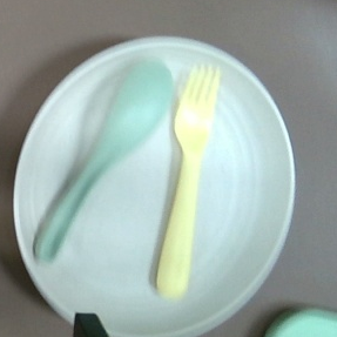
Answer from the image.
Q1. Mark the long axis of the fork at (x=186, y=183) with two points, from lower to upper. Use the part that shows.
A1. (x=171, y=298) and (x=201, y=66)

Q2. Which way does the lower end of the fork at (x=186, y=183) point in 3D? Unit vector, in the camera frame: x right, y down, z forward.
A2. [-0.11, 0.99, 0.05]

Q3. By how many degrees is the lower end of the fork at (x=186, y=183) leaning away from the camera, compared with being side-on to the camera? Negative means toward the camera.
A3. 4

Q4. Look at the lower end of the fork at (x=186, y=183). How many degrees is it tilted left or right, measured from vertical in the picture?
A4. 7° left

